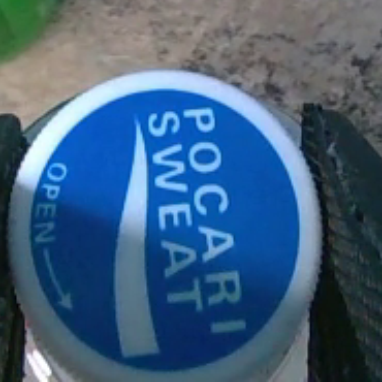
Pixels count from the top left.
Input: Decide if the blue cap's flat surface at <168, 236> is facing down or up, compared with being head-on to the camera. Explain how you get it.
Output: Normal (right, down, forward): x=0.03, y=-0.32, z=-0.95
Result: up
